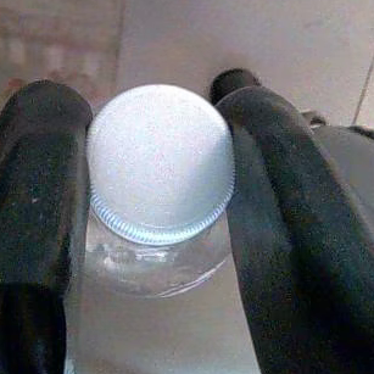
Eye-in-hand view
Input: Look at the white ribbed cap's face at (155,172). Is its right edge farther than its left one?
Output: yes
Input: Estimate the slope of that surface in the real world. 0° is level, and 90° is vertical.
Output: 23°
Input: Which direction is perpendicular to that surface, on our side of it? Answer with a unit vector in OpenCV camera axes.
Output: x=0.20, y=0.01, z=-0.98
